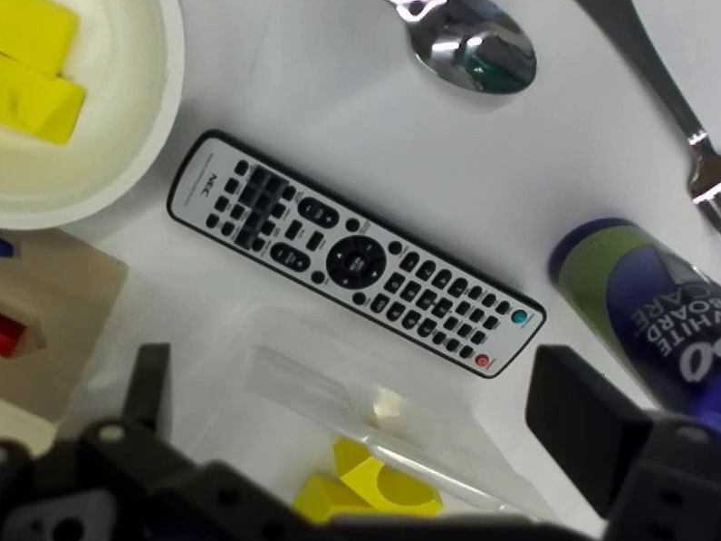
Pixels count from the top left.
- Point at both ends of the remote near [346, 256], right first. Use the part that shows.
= [522, 354] and [182, 164]
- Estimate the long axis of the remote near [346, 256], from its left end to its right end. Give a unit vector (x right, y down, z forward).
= x=0.81, y=0.46, z=0.36
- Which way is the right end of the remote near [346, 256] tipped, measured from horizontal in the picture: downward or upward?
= Downward.
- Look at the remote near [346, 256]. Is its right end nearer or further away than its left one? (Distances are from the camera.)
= Further away.
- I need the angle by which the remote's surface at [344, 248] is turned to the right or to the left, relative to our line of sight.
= To the right by 7°.
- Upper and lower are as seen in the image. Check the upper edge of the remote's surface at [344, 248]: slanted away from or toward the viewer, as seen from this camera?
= Toward the viewer.
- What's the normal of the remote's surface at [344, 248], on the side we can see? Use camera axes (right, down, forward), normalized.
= x=0.14, y=0.44, z=-0.89
